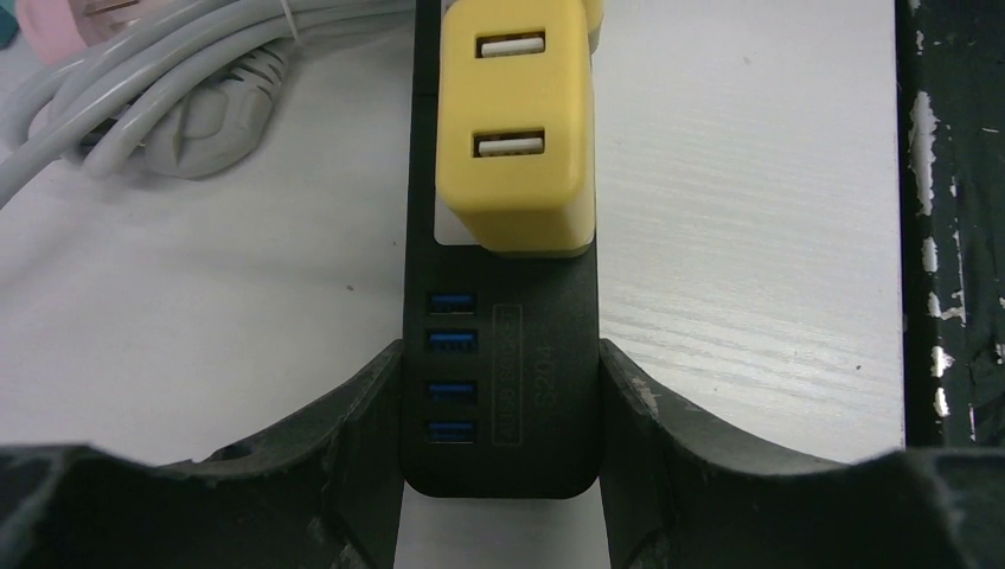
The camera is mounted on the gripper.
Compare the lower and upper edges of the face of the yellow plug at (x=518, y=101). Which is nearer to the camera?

Lower

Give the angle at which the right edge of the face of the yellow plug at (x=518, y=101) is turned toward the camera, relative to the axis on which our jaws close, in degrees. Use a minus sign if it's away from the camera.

7

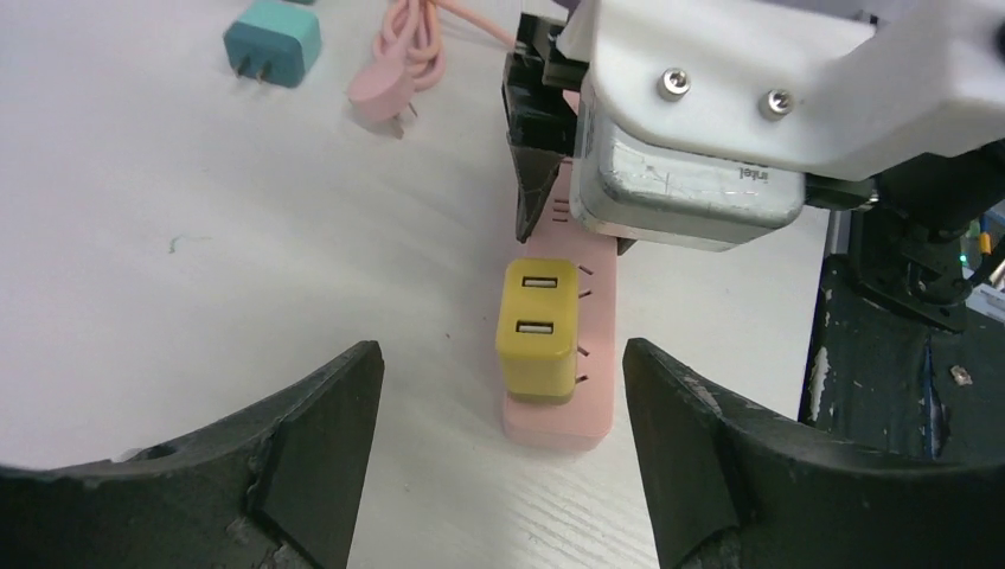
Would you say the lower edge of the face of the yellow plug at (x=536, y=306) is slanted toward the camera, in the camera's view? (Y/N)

Y

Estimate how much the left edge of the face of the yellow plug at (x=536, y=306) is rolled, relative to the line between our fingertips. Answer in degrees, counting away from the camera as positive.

-3

